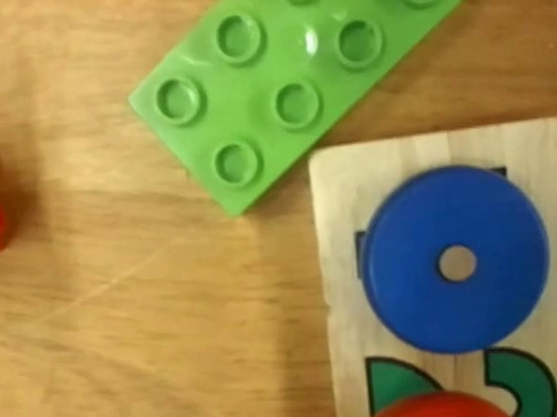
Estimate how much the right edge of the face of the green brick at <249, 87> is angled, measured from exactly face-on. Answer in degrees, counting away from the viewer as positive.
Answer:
-4
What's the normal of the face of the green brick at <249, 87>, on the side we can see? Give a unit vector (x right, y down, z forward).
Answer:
[-0.04, 0.06, -1.00]
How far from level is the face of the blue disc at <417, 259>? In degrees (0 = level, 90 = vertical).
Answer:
2°
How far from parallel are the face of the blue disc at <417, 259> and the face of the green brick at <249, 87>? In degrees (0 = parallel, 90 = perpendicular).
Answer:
0°
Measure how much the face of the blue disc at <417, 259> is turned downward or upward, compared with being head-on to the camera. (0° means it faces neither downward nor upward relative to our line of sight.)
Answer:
Downward by 7°
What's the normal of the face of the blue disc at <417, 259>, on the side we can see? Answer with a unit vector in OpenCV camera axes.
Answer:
[-0.04, 0.07, -1.00]
